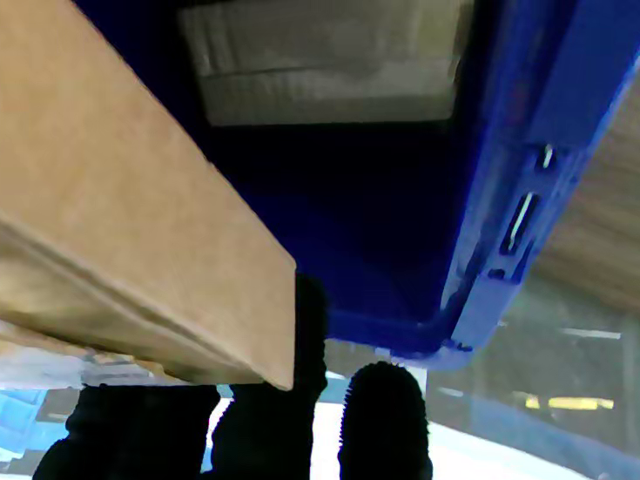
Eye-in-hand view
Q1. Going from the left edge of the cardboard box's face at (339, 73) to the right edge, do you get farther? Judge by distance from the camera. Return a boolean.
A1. false

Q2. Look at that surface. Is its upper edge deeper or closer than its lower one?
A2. closer

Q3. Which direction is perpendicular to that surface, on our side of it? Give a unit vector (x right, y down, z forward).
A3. x=-0.18, y=0.83, z=-0.53

